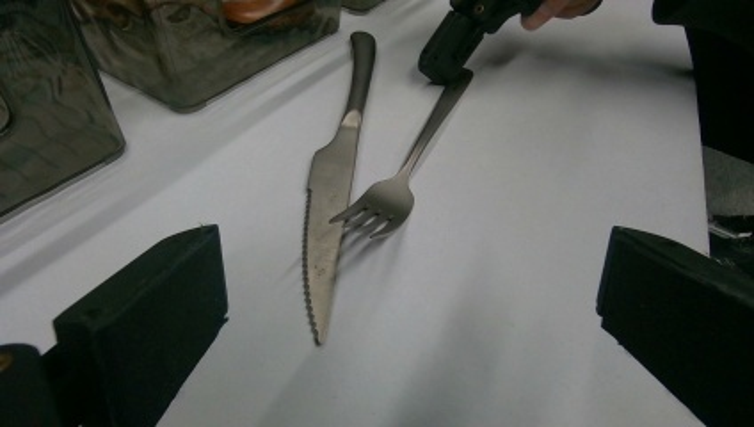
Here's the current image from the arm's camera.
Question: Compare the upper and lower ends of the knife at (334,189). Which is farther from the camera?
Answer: Upper

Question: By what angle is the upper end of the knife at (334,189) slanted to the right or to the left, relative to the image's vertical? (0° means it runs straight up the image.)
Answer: Right by 13 degrees

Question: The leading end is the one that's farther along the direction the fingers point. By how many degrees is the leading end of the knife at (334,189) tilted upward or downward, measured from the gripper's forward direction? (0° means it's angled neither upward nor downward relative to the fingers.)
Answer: Up by 32 degrees

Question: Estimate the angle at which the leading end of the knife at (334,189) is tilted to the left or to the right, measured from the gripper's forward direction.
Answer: Right by 6 degrees

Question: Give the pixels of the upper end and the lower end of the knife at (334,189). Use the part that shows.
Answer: (369,34) and (299,341)

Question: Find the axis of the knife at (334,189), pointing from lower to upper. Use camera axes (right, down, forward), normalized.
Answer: (0.09, -0.76, 0.65)

